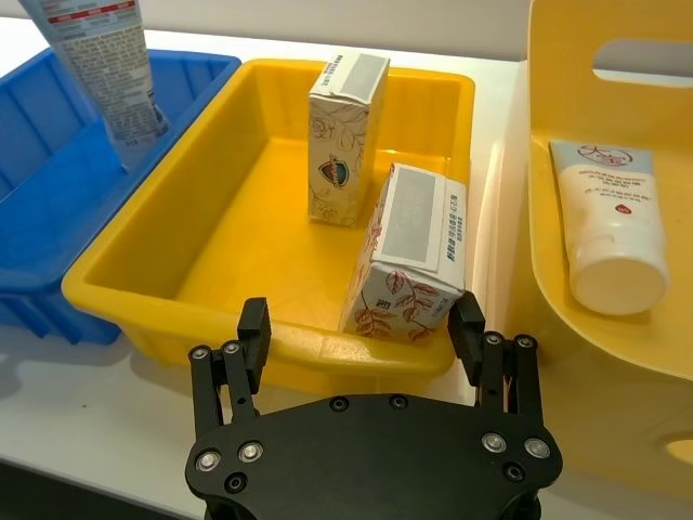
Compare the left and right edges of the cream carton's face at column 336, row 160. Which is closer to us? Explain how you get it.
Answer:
Normal (right, down, forward): x=-0.22, y=0.77, z=-0.59
Result: The right edge.
